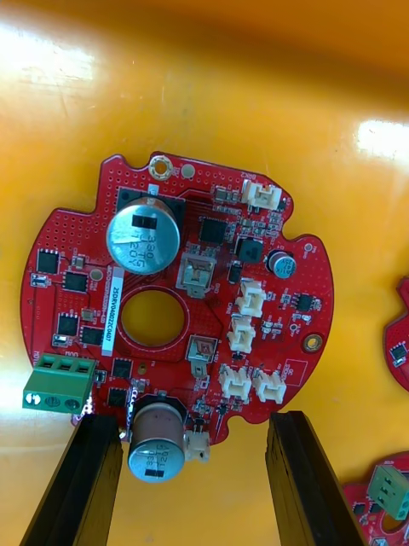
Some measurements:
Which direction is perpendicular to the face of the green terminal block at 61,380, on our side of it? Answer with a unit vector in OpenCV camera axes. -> [0.21, -0.81, -0.54]
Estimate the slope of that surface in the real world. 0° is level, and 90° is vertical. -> 76°
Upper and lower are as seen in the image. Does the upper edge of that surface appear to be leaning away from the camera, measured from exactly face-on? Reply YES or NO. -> YES
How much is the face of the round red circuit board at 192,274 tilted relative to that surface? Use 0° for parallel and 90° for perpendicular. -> 75°
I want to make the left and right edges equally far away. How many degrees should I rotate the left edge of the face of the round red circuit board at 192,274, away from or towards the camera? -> turn it away from the camera by 4°
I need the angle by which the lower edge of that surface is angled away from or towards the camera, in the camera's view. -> away by 19°
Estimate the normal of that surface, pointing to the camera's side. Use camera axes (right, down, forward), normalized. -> [0.10, 0.32, -0.94]
